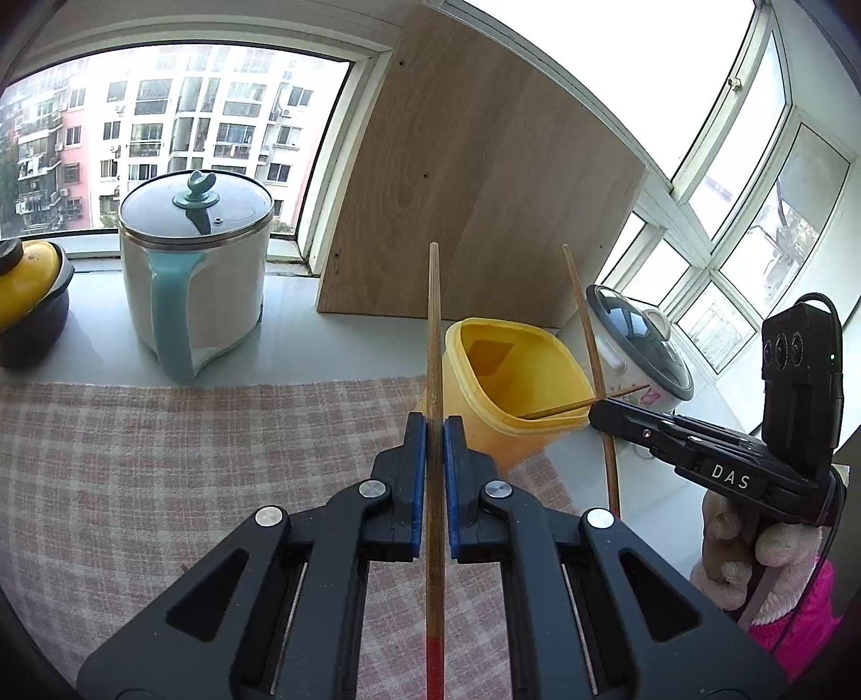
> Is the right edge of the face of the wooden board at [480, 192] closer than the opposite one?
No
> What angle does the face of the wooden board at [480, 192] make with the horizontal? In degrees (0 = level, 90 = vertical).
81 degrees
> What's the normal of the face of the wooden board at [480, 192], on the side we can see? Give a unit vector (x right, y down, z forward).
x=0.41, y=0.63, z=-0.66
